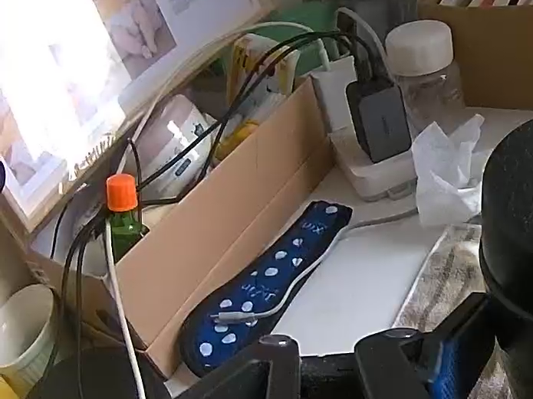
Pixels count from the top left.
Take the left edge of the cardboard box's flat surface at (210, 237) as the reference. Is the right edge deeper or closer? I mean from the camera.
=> deeper
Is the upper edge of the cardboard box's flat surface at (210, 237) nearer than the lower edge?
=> yep
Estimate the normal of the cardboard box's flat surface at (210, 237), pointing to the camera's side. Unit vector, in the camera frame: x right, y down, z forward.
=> (0.74, 0.13, -0.66)
